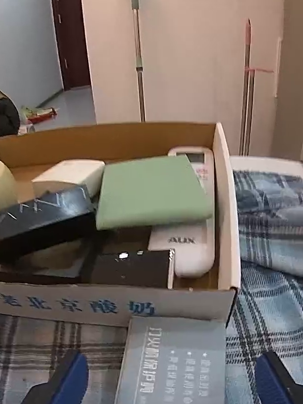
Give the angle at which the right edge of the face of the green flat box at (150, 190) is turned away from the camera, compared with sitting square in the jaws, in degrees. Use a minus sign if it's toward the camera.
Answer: -2
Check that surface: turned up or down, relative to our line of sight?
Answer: up
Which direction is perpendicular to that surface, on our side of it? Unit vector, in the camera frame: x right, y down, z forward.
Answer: (-0.06, -0.87, -0.50)
